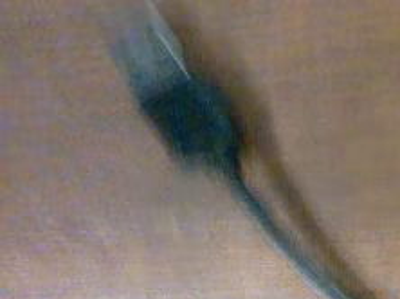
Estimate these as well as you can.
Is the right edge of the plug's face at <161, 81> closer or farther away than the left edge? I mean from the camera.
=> Closer
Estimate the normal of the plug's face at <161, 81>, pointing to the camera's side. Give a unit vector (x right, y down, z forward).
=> [-0.55, -0.06, -0.84]
